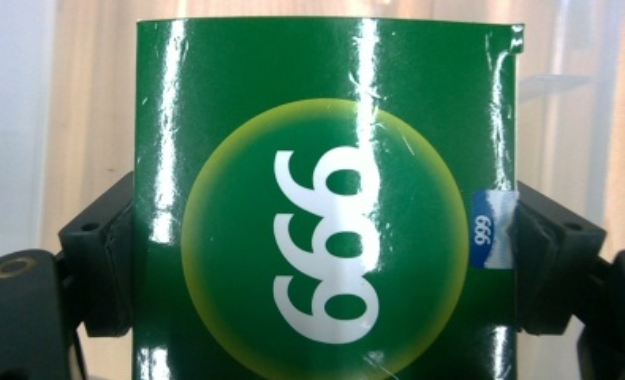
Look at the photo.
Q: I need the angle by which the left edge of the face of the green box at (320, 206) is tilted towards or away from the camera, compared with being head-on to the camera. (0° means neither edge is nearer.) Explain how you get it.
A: Normal (right, down, forward): (0.07, 0.05, -1.00)
Result: towards the camera by 5 degrees
